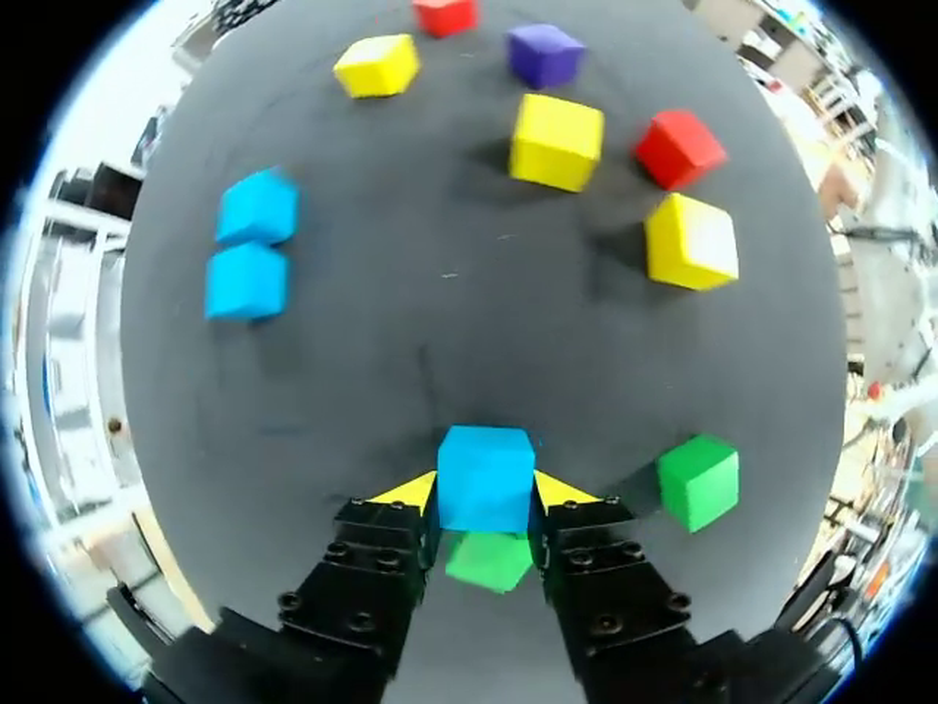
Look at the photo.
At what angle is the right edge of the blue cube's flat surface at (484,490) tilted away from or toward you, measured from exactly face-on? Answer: toward me by 2°
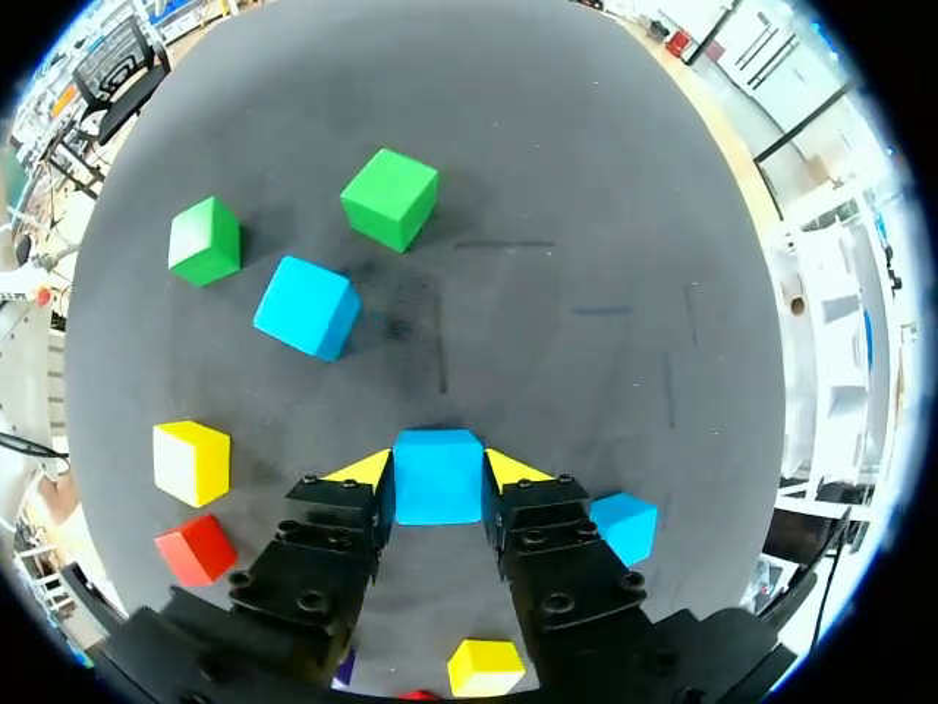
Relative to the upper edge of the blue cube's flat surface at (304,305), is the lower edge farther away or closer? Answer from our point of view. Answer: closer
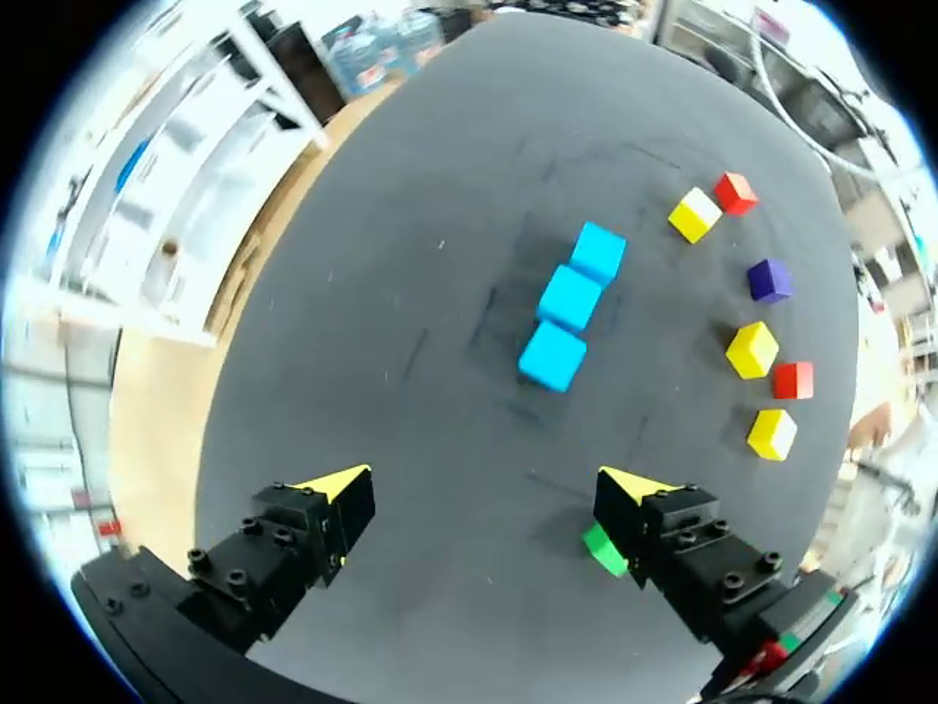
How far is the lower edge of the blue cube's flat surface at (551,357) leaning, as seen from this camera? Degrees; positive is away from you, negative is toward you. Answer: -8
